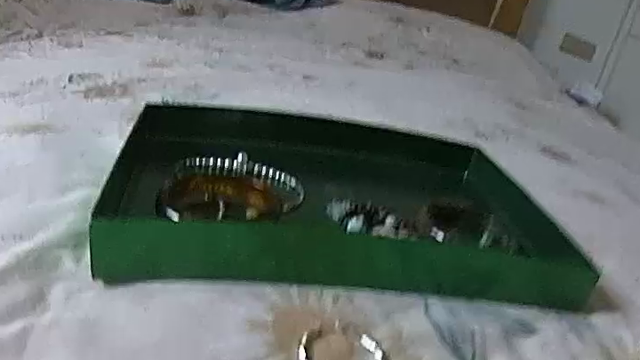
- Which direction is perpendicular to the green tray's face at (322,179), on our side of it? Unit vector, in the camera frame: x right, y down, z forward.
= [0.19, -0.93, -0.31]
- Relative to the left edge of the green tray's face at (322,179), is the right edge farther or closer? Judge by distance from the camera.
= Farther
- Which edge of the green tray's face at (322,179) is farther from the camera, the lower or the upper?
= Upper
